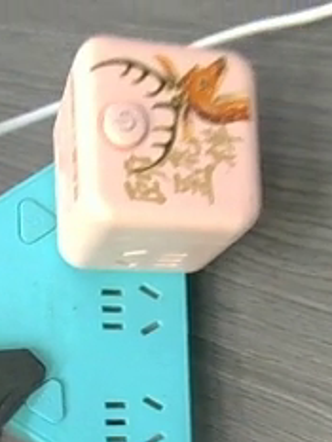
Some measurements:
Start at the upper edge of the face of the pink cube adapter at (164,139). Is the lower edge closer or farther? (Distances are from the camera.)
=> Closer
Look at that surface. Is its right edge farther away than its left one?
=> Yes
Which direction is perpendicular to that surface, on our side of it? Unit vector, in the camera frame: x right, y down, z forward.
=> (0.20, -0.25, -0.95)
